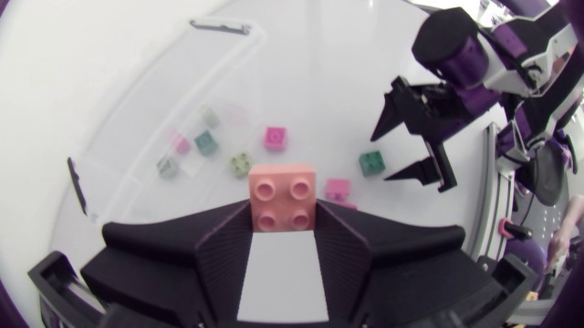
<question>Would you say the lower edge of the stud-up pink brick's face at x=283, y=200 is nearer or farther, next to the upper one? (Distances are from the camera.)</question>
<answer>farther</answer>
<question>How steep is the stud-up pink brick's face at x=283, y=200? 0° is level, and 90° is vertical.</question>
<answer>30°</answer>
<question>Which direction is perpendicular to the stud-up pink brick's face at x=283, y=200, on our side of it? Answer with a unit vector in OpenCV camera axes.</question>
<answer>(0.01, 0.15, -0.99)</answer>
